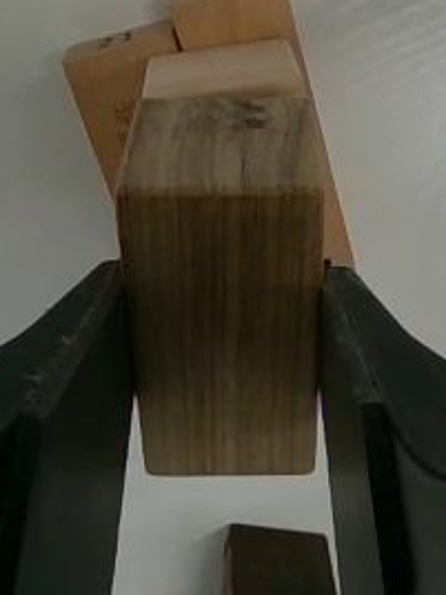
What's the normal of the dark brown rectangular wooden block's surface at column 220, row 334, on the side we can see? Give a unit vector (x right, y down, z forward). x=-0.04, y=0.60, z=-0.80
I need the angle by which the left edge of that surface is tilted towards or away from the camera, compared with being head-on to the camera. away by 3 deg
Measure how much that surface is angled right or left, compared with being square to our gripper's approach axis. 0 deg
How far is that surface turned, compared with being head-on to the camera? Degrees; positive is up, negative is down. -39
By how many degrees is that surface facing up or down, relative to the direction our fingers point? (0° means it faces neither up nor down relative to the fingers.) up by 22 deg
